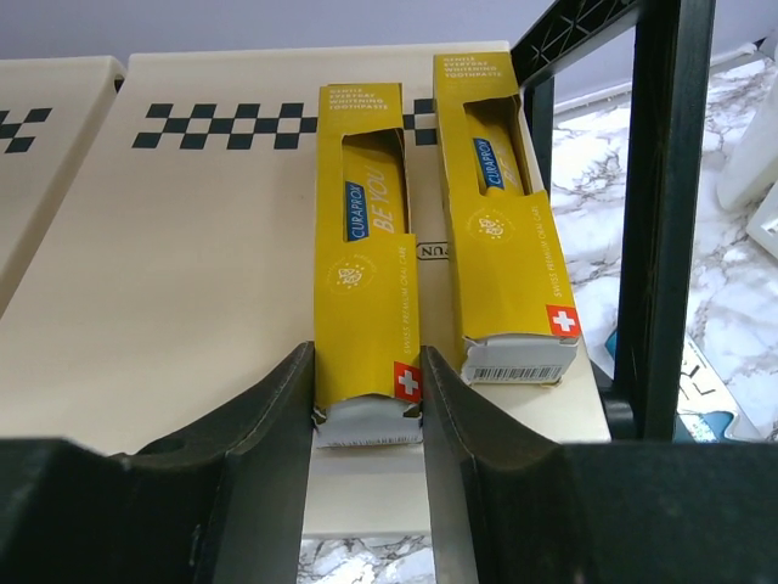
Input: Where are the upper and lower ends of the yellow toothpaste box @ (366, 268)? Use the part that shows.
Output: (357, 85) and (374, 444)
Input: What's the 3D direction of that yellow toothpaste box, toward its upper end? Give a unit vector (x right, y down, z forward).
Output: (-0.06, -0.79, 0.61)
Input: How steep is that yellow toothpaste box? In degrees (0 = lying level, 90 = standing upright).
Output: 3°.
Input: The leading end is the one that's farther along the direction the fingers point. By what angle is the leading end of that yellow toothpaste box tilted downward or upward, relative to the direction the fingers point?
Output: 3° up.
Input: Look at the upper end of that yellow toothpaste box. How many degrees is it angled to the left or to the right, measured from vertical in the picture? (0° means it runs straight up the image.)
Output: 3° left.
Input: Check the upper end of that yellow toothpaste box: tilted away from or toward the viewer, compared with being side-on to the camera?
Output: Away.
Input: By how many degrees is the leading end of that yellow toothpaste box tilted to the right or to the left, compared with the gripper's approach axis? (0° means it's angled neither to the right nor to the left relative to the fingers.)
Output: 4° left.
